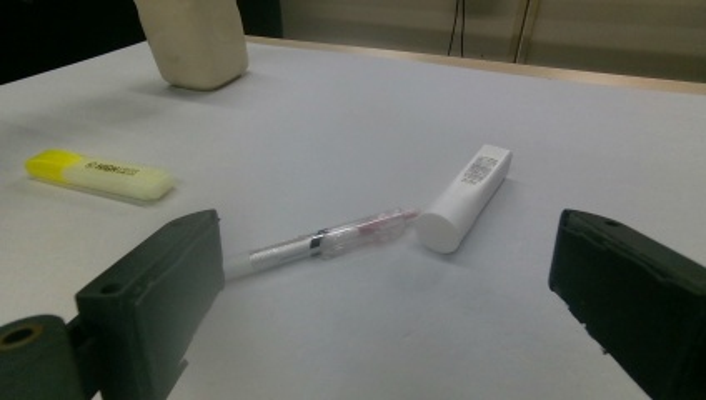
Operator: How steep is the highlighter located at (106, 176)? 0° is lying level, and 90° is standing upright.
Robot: 1°
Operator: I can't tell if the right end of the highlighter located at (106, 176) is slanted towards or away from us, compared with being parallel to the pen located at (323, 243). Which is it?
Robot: towards
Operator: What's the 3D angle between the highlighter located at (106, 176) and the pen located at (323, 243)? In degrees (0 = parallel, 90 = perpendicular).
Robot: 38°
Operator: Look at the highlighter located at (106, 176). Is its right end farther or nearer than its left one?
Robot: nearer
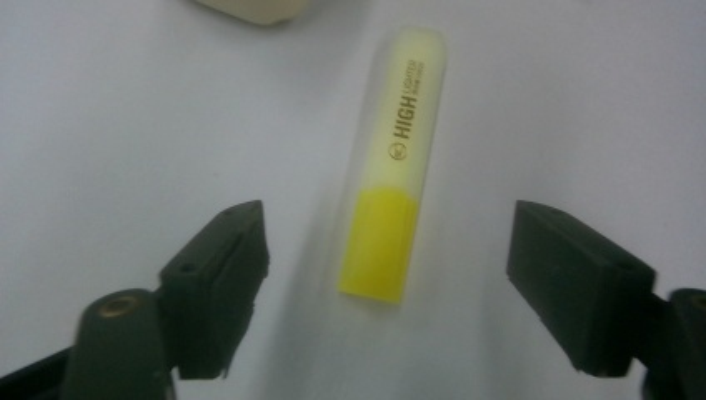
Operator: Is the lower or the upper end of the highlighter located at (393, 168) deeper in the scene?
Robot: upper
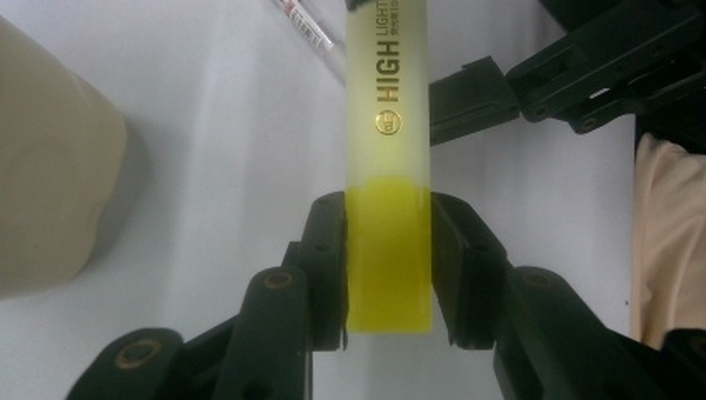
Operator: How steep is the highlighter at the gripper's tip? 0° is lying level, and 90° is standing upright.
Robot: 3°
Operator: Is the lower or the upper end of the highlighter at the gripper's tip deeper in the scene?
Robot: upper
